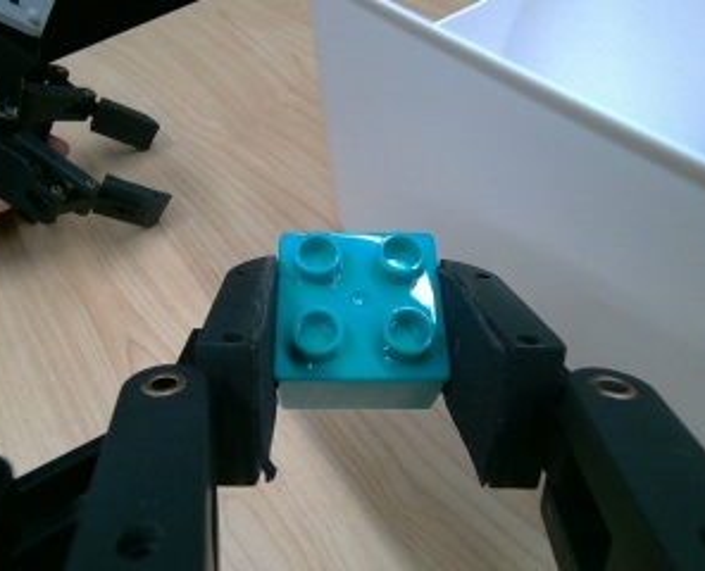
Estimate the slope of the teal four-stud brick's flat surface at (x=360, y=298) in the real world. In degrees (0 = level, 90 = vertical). 9°
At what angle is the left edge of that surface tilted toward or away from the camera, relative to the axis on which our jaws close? 2° away
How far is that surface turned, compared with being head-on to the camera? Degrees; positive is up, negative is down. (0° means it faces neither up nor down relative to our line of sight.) 29
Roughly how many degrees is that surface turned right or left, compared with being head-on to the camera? 4° right
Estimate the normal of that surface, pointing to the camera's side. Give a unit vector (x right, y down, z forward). (0.04, -0.51, -0.86)
